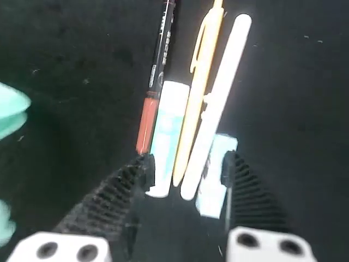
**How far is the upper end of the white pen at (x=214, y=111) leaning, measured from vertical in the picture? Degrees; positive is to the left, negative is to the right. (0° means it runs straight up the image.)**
-18

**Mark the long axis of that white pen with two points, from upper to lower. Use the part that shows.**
(x=246, y=14) and (x=185, y=199)

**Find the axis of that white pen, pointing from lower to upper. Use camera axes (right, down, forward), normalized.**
[0.31, -0.95, -0.06]

